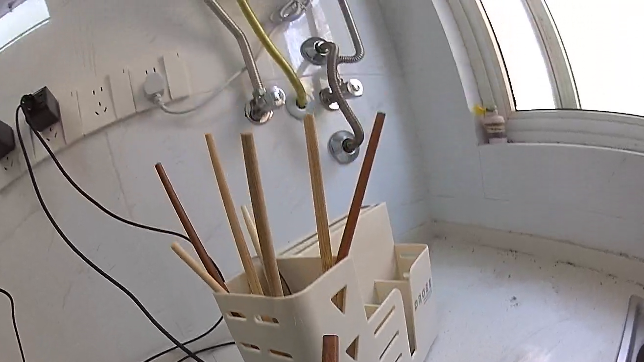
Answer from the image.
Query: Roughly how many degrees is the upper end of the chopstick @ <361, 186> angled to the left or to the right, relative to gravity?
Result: To the right by 28 degrees
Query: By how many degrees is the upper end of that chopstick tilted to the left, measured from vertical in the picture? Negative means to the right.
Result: -15
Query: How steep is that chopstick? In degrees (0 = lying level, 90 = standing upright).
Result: 61 degrees
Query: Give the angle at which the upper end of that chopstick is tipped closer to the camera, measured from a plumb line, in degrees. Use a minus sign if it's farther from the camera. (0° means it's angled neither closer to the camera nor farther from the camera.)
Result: -4
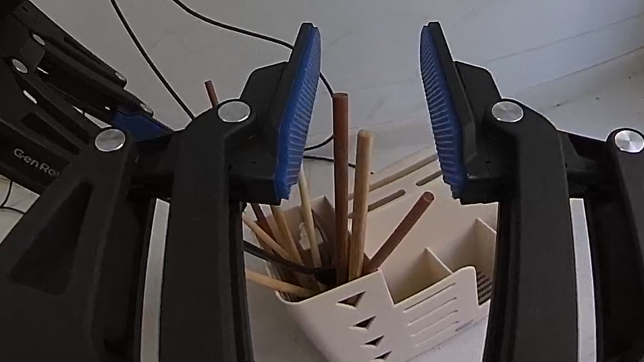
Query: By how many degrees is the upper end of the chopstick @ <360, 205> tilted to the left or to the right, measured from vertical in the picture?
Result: To the right by 4 degrees
